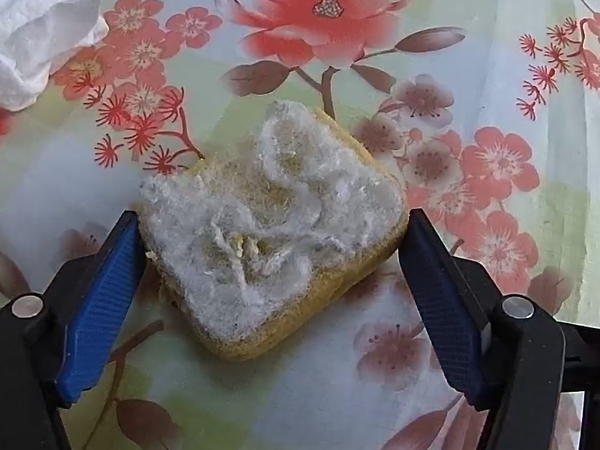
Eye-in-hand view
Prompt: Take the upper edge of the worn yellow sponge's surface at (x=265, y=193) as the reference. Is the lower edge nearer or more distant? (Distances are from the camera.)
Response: nearer

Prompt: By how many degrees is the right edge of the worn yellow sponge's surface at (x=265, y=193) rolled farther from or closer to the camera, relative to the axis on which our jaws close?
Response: 5 degrees closer to the camera

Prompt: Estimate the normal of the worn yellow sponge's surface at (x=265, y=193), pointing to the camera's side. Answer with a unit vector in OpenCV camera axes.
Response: [-0.03, -0.37, -0.93]

